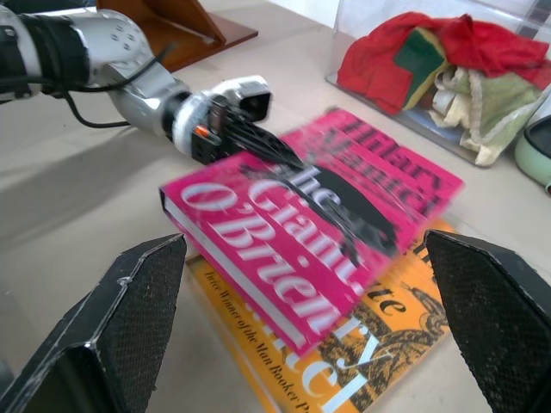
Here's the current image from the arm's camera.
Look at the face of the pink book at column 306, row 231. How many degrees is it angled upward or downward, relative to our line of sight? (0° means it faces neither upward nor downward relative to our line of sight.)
39 degrees upward
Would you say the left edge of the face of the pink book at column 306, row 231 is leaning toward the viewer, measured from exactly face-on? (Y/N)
Y
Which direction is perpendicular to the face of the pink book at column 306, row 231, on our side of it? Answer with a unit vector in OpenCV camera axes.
(0.17, -0.66, -0.73)
